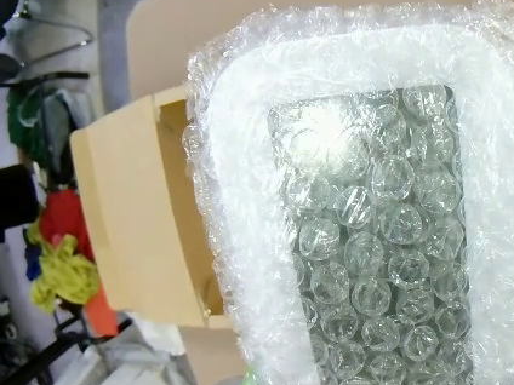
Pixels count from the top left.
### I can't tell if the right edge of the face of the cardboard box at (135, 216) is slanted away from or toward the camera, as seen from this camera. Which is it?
Toward

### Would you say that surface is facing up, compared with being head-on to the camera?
No

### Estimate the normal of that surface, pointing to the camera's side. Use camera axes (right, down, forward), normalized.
(-0.65, 0.19, -0.73)

